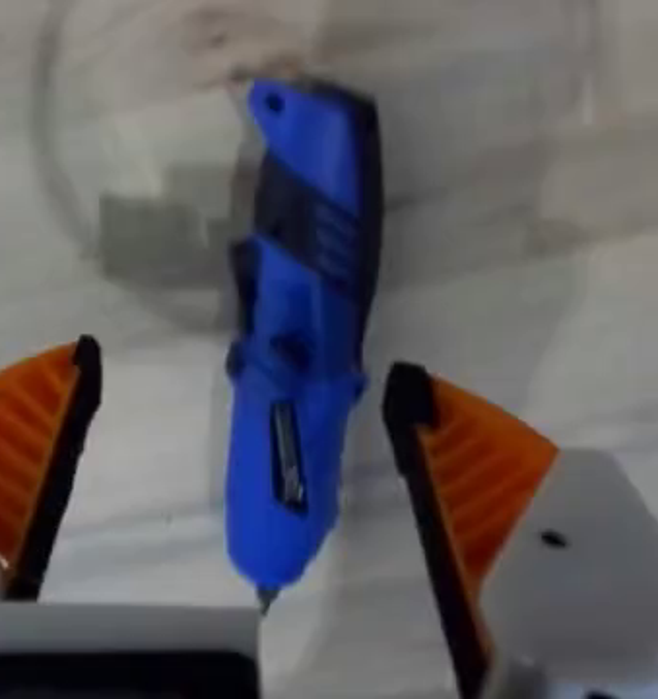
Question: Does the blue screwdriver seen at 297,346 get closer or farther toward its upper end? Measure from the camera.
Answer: Closer.

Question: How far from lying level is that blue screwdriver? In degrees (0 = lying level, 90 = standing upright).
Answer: 4 degrees.

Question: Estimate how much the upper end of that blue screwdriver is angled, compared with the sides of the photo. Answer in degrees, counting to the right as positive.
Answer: 8

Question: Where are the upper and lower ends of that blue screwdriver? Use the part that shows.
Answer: 333,83 and 261,610

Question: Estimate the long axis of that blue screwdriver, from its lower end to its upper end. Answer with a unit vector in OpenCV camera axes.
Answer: [0.14, -0.93, -0.34]

